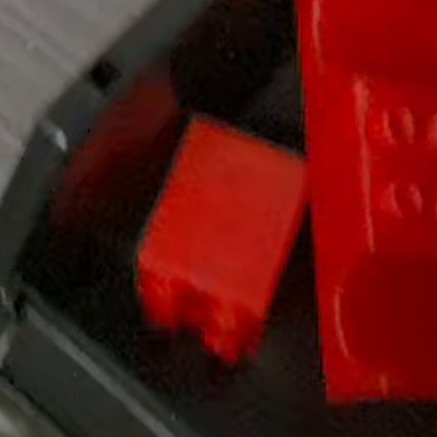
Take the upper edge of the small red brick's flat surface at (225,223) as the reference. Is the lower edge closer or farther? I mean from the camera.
closer
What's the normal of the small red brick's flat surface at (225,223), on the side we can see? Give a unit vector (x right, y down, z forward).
(0.04, -0.37, -0.93)
